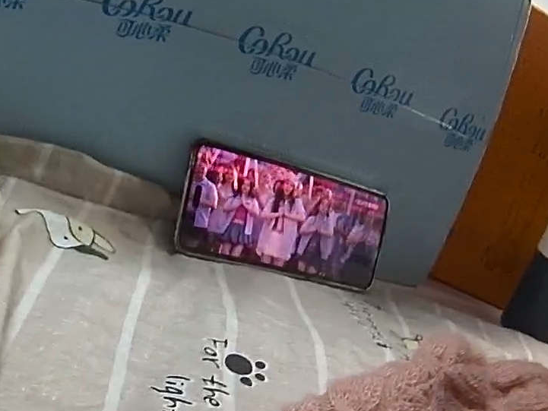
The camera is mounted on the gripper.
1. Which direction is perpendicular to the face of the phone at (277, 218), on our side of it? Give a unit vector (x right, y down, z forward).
(0.48, -0.02, -0.88)
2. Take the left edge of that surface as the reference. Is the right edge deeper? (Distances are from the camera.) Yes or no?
Yes
